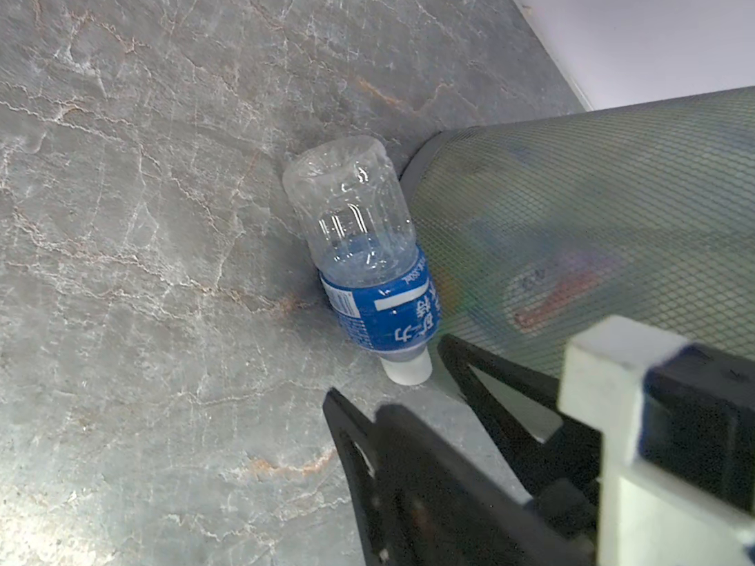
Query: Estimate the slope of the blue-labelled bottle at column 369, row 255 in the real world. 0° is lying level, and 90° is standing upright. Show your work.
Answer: Ends: lower column 414, row 384; upper column 329, row 142
Axis, upper to lower (right, down, forward): [0.25, 0.83, 0.50]
Up: [0.80, 0.15, -0.58]
Result: 2°
